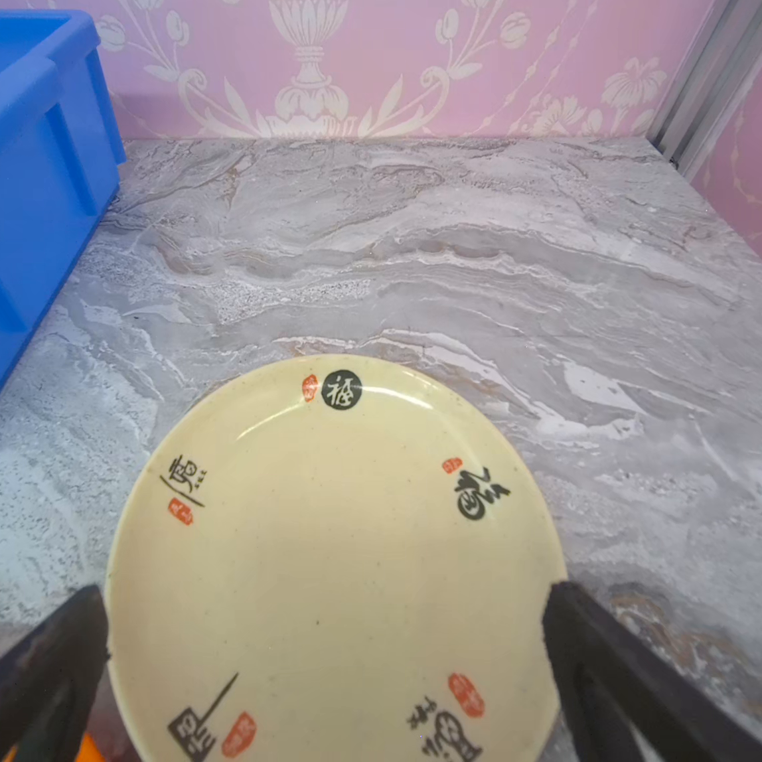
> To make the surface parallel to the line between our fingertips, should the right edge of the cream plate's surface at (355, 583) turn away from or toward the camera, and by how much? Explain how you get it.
Normal (right, down, forward): [0.09, -0.63, -0.77]
Line between the fingertips: [0.99, 0.00, 0.13]
Result: turn it 1° away from the camera
